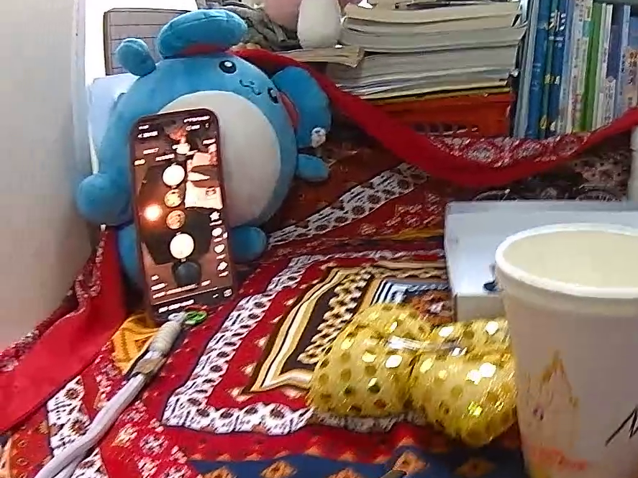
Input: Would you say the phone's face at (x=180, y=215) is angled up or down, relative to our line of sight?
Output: up
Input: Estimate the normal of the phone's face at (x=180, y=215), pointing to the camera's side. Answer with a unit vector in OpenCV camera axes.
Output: (0.30, -0.17, -0.94)
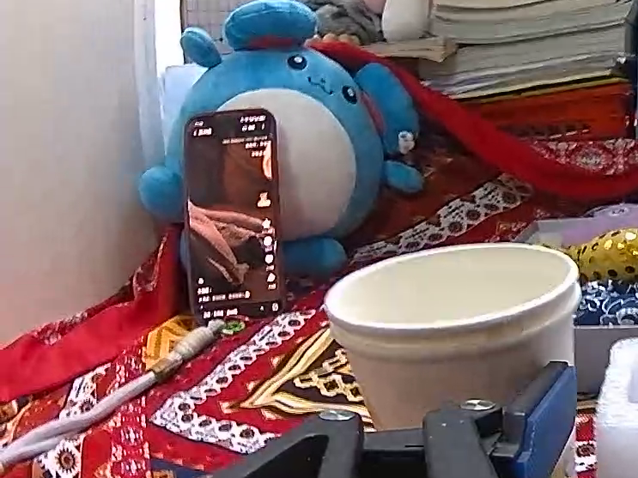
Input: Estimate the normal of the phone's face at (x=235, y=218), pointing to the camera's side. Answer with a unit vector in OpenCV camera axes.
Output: (-0.02, -0.20, -0.98)
